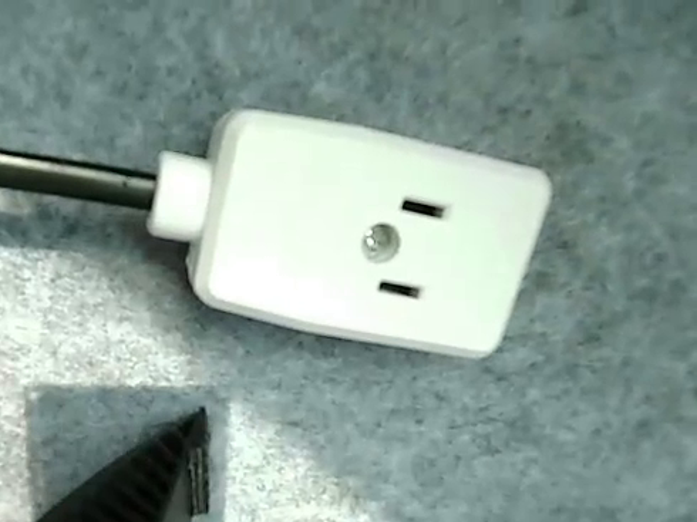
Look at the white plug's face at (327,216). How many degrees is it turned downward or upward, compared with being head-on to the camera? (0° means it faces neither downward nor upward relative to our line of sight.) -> Down by 9°
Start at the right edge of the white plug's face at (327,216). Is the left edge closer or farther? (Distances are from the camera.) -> Closer
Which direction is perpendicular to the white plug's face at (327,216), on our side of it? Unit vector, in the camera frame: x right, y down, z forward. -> x=0.30, y=0.21, z=-0.93
